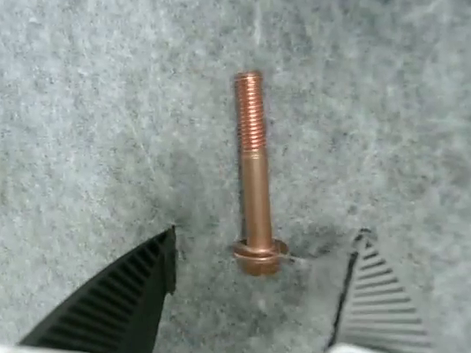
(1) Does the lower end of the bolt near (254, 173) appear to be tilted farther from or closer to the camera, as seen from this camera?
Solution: Farther from the camera.
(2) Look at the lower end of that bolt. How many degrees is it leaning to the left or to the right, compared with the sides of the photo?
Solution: To the right by 4 deg.
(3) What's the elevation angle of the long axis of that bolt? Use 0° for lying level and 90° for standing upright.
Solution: 3 deg.
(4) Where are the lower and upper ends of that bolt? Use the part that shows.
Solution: (261, 274) and (247, 72)
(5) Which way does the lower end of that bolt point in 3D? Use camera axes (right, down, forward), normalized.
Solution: x=0.08, y=0.97, z=0.21
